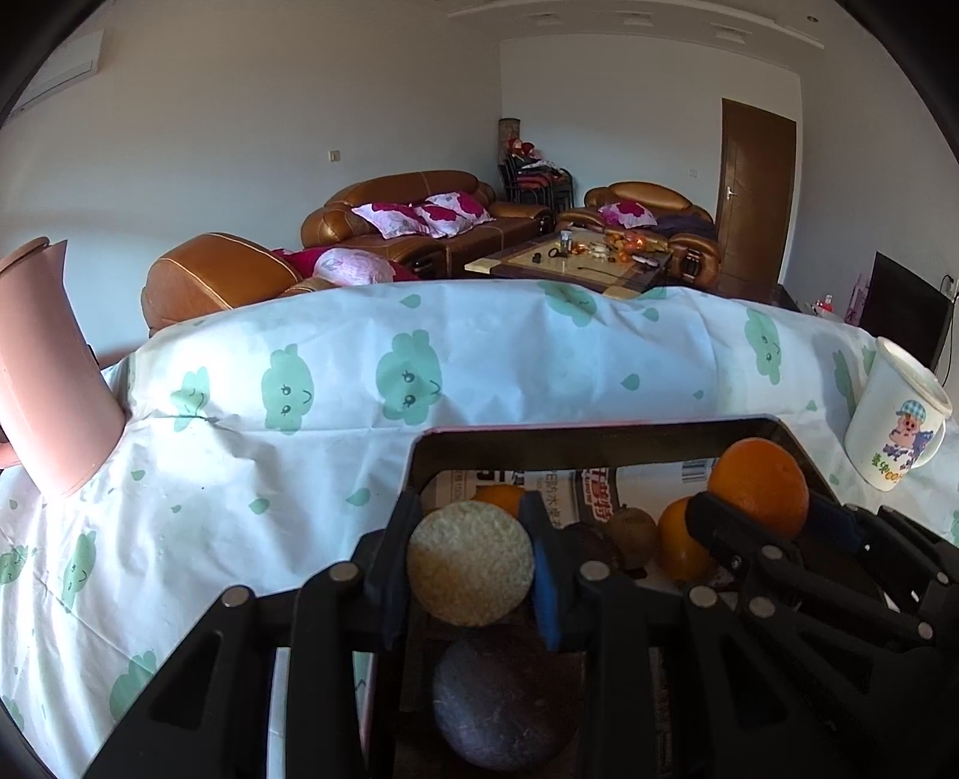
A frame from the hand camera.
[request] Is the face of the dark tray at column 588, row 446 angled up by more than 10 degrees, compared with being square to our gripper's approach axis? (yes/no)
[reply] no
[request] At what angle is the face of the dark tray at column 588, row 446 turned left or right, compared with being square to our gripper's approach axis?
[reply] 0 degrees
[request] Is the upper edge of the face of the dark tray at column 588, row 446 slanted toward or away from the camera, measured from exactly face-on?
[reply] toward
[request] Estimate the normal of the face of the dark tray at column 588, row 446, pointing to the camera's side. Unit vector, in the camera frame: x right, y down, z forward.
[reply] x=0.02, y=0.66, z=-0.75
